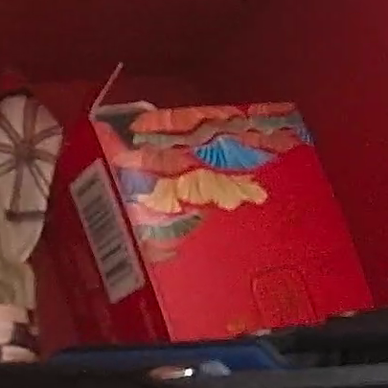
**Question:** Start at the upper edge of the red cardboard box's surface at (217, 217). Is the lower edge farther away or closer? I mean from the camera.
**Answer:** closer

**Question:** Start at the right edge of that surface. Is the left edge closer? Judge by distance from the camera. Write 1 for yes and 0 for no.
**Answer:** 1

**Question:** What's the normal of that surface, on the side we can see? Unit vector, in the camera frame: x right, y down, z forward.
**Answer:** [0.54, -0.41, -0.74]

